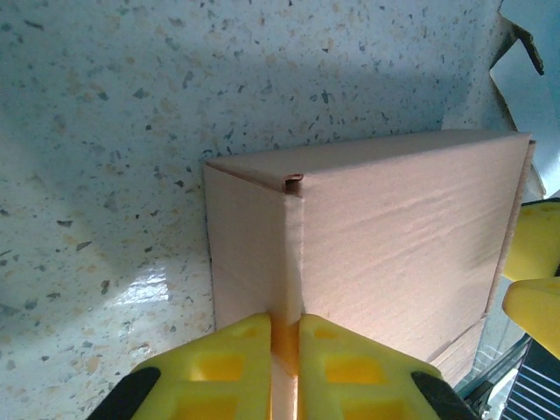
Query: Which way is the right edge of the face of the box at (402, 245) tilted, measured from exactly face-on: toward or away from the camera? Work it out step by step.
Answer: Normal (right, down, forward): (0.61, 0.27, -0.75)
Result: Away
